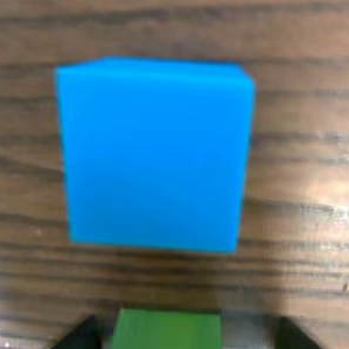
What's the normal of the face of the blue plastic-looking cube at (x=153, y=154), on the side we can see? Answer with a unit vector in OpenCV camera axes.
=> (-0.07, 0.28, -0.96)
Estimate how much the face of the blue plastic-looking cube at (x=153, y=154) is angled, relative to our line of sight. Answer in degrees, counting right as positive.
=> -7
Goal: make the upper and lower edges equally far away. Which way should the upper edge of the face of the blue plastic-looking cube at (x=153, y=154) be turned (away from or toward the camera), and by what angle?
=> turn it away from the camera by 14 degrees
